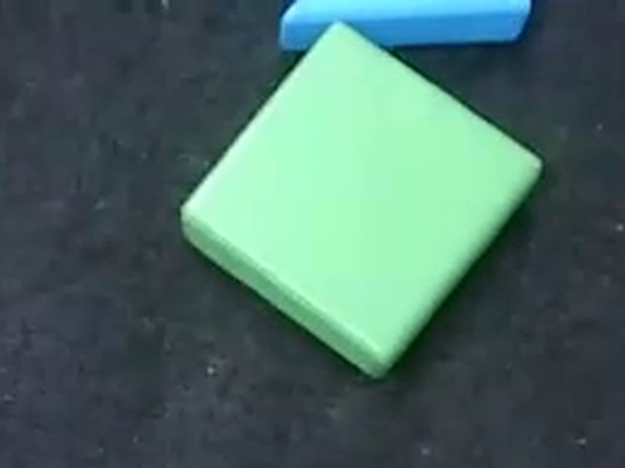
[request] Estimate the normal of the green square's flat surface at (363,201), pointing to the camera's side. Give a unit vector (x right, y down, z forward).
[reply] [0.03, -0.40, -0.92]
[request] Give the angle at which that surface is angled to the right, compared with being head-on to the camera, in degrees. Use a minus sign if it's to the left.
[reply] 5
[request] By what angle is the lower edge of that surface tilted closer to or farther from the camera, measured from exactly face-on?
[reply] closer by 25 degrees
